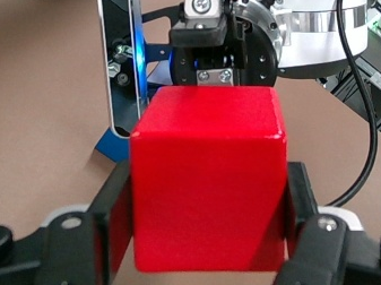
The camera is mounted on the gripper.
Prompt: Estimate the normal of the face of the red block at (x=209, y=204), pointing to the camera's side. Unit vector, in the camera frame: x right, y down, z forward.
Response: x=-0.10, y=0.33, z=-0.94

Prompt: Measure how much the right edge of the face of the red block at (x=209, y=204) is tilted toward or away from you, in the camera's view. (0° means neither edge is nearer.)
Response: Toward me by 4 degrees.

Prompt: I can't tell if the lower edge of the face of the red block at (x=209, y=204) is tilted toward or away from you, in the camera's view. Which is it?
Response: Away from me.

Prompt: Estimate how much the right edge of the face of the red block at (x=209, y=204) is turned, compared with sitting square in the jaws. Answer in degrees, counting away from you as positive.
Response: 0

